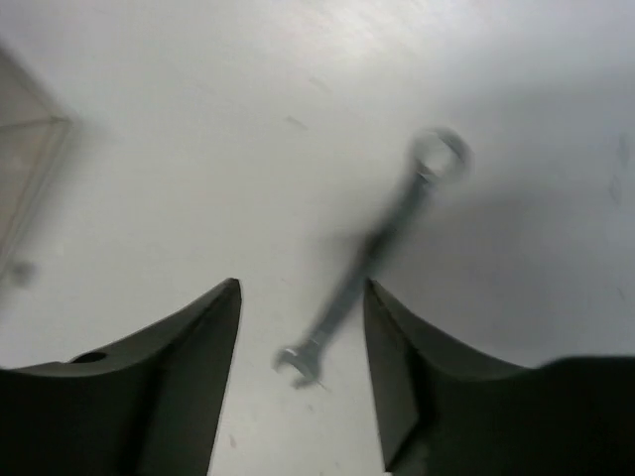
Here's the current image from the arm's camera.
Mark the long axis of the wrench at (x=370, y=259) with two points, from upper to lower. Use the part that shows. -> (x=454, y=132) and (x=288, y=382)
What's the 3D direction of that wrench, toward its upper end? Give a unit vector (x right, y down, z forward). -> x=0.42, y=-0.76, z=-0.50
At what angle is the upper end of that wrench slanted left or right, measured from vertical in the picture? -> Right by 34 degrees.
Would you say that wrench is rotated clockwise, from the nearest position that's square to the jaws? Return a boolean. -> True
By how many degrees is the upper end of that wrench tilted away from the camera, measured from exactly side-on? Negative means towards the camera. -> -34
